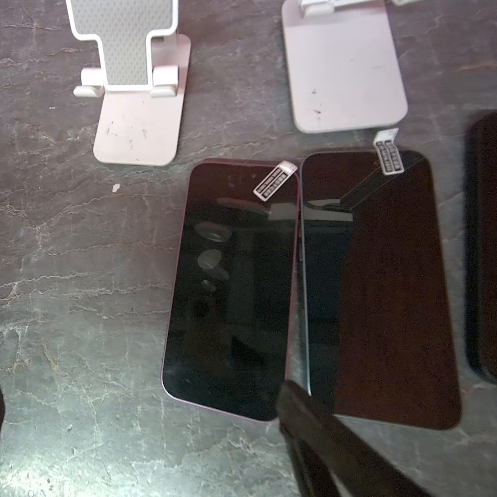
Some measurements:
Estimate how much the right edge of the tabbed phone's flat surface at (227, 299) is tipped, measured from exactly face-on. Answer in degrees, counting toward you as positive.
-5

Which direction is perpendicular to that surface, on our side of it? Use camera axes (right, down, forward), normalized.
x=0.15, y=-0.20, z=-0.97

